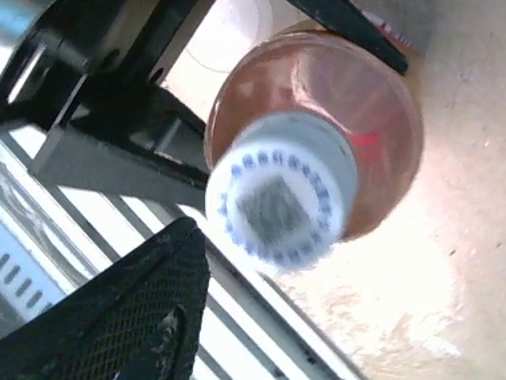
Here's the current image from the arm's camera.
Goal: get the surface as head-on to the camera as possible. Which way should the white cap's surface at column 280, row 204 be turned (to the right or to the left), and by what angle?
Turn it to the right by 12 deg
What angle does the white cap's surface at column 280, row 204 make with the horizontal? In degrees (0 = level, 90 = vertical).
10 deg
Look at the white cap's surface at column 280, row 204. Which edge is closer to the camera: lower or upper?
The upper edge
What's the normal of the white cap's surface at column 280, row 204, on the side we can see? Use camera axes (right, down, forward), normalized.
[-0.24, 0.33, -0.91]
